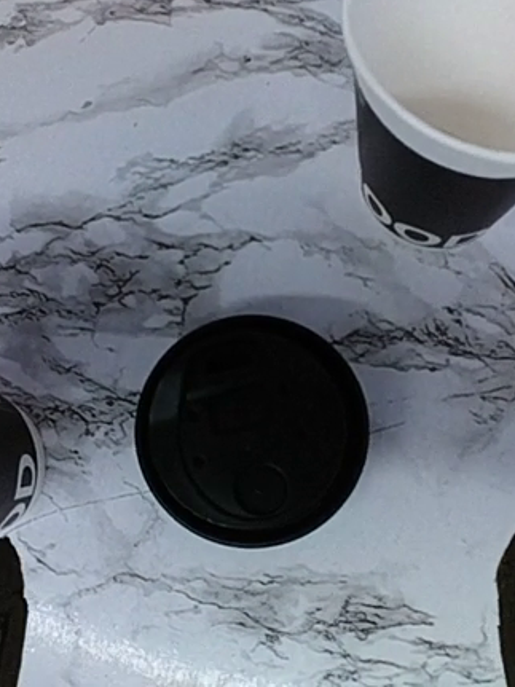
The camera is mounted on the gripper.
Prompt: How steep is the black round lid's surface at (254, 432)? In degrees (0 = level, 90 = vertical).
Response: 3 degrees.

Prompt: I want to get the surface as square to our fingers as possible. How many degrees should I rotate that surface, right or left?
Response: Turn it 8 degrees right.

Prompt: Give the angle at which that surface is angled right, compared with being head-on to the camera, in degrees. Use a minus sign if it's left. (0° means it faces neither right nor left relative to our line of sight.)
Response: -7

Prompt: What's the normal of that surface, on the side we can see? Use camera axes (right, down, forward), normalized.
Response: (-0.11, -0.12, -0.99)

